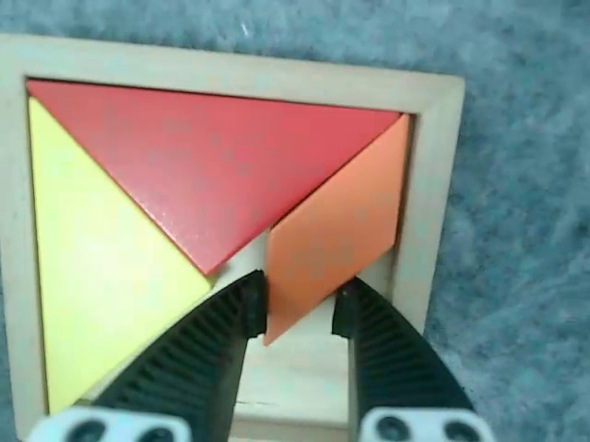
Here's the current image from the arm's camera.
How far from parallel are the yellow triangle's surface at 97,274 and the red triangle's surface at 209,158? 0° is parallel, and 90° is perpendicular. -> 2 degrees.
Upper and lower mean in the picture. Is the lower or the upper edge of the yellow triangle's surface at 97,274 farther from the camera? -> The lower edge.
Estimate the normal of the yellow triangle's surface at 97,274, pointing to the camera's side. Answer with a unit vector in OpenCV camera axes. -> [-0.04, 0.25, -0.97]
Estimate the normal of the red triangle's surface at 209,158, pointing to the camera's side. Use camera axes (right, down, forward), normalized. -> [-0.04, 0.22, -0.97]
